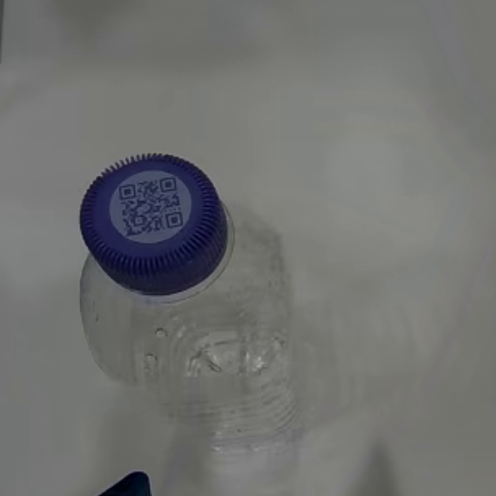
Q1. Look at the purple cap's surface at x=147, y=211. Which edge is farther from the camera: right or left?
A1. The left edge.

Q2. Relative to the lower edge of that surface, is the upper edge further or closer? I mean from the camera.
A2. Further.

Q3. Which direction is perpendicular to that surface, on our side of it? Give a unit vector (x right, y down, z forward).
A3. [-0.07, -0.41, -0.91]

